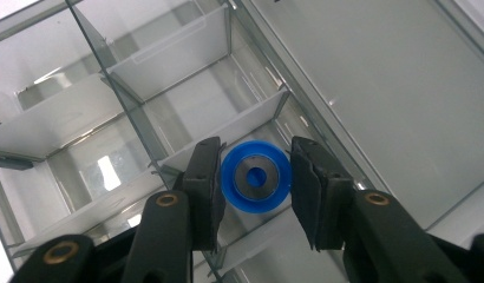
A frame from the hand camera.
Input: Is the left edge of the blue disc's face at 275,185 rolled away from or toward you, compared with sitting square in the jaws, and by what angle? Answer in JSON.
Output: {"direction": "away", "degrees": 3}
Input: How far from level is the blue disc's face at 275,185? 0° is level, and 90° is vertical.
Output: 12°
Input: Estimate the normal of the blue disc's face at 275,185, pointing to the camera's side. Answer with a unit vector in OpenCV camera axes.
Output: [-0.02, 0.01, -1.00]
